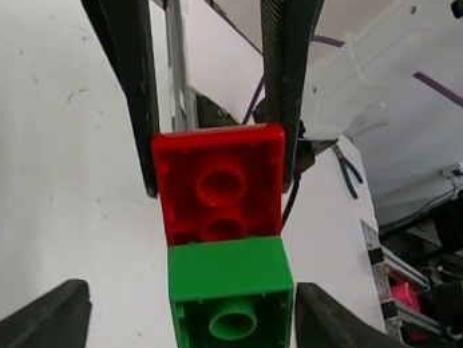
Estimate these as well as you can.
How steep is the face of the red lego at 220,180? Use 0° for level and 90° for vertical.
74°
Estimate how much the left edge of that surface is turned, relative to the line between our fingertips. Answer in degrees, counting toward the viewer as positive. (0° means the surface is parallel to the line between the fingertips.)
5
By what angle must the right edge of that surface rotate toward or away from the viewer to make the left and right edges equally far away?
turn it 7° toward the viewer
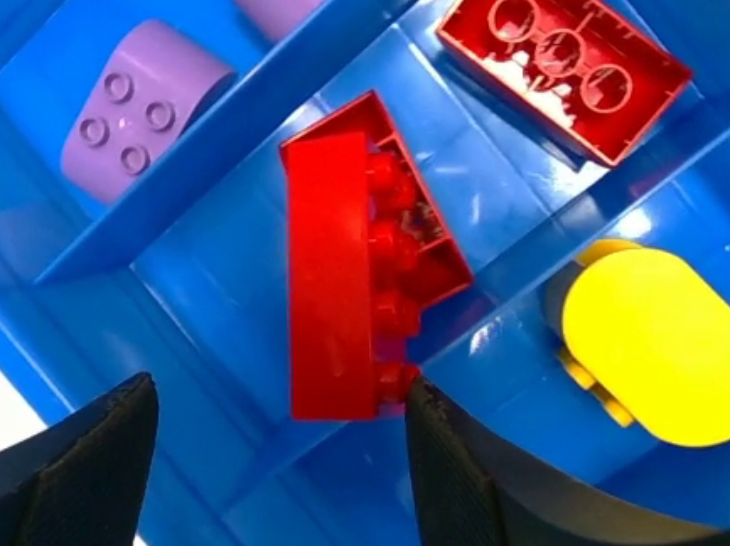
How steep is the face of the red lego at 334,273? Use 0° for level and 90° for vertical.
14°
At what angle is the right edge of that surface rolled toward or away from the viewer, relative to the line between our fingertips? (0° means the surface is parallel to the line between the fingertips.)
14° toward
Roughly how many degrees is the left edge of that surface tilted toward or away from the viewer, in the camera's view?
12° away
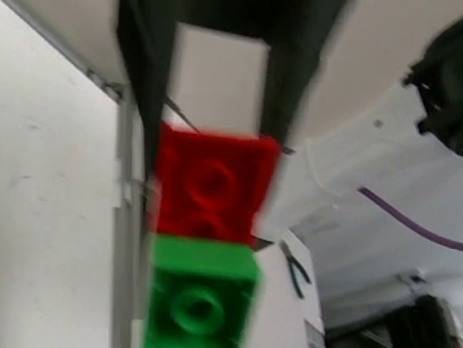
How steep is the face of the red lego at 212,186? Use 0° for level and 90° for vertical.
69°
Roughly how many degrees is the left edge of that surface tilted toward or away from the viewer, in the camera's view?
6° toward
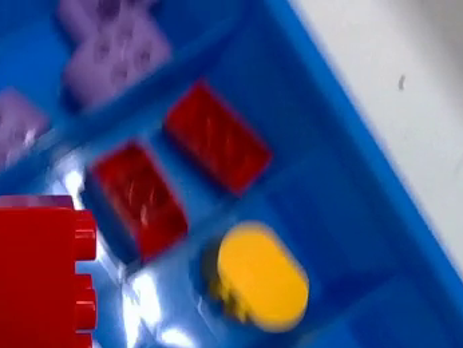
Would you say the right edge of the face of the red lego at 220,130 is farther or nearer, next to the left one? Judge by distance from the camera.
farther
